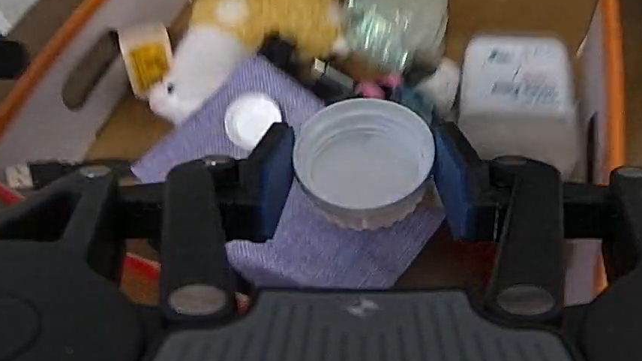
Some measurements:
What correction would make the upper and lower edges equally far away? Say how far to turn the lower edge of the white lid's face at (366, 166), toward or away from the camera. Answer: turn it away from the camera by 33°
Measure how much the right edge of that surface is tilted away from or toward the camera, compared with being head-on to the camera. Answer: toward by 4°
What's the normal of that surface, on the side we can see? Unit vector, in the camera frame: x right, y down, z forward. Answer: x=-0.12, y=-0.52, z=-0.84
